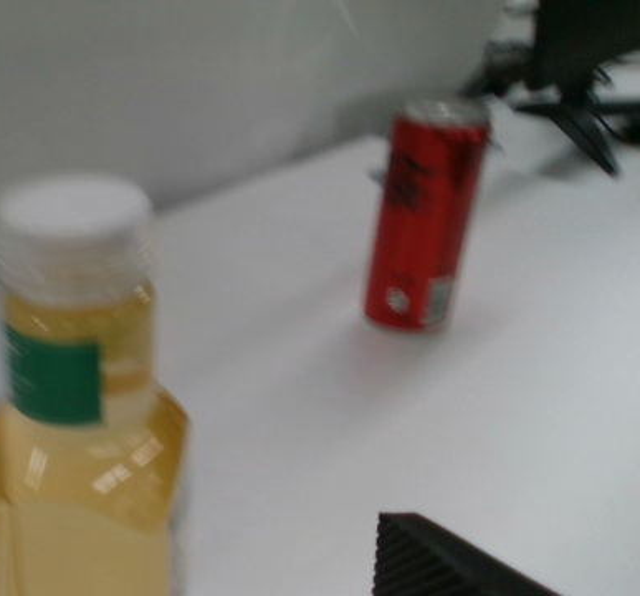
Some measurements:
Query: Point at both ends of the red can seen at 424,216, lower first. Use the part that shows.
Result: 399,329 and 451,97
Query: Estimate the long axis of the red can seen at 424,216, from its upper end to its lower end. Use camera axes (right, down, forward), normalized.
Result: [-0.13, 0.88, 0.46]
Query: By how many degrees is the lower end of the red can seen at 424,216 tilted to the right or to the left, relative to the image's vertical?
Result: left by 13 degrees
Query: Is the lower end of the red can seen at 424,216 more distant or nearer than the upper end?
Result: more distant
